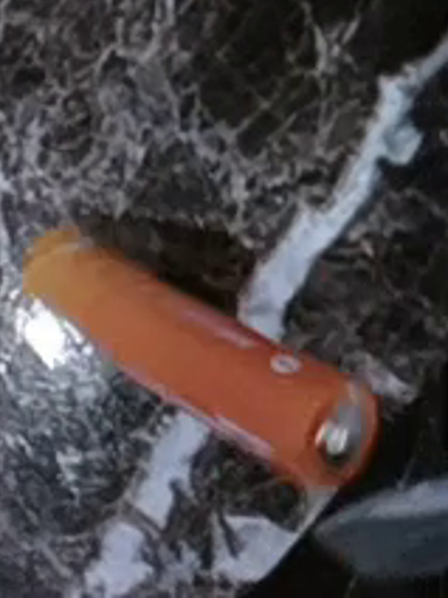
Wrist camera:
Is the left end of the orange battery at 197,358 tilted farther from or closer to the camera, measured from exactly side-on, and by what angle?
farther by 39°
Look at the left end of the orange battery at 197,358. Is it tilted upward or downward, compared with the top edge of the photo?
up
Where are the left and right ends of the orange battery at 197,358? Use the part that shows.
33,248 and 369,454
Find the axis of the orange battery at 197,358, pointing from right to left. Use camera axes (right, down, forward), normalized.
[-0.70, -0.37, 0.61]
